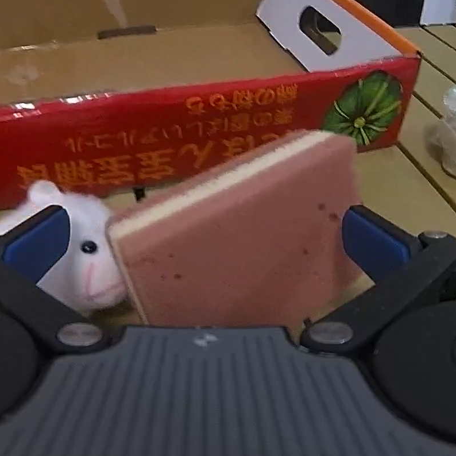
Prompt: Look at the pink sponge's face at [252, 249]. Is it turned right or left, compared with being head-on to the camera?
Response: right

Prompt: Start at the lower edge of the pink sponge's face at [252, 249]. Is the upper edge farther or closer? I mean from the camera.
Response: closer

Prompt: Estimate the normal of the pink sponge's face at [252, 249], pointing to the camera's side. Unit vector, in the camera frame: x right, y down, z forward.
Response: [0.50, 0.25, -0.83]

